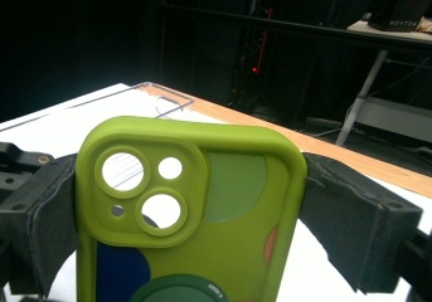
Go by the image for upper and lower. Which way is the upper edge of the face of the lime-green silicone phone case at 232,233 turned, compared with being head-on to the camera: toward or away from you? toward me
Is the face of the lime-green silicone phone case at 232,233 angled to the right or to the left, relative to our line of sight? to the right
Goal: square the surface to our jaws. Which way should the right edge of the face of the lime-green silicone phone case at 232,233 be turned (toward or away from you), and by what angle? turn it toward me by 1 degree
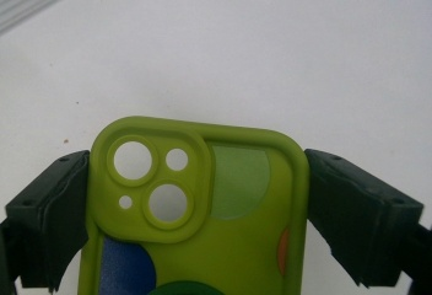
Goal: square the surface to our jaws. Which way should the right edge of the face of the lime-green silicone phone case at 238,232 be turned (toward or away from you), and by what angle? turn it away from me by 1 degree
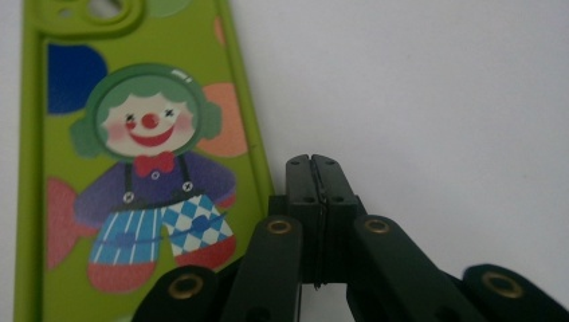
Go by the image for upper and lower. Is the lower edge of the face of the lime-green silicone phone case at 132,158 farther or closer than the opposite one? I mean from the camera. closer
